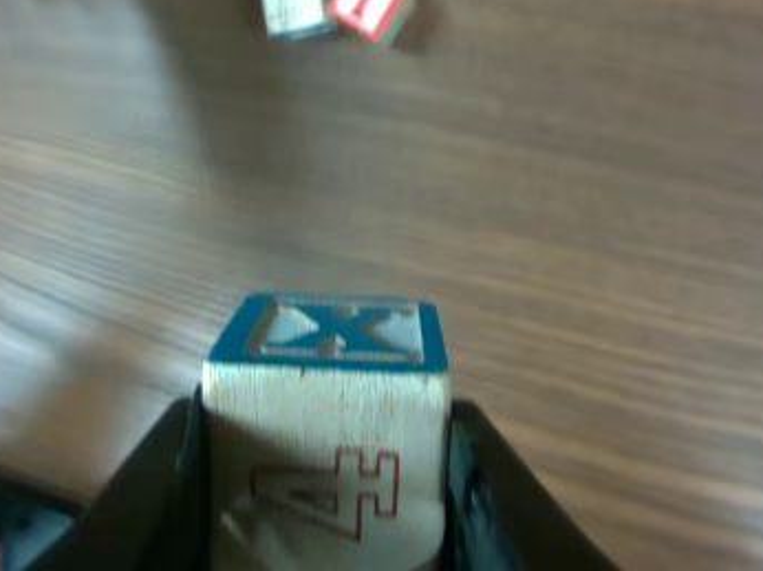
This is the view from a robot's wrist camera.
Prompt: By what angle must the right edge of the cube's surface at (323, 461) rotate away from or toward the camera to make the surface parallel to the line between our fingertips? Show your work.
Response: Normal (right, down, forward): x=-0.03, y=0.25, z=-0.97
Line between the fingertips: x=1.00, y=0.00, z=0.06
Result: Turn it away from the camera by 5 degrees

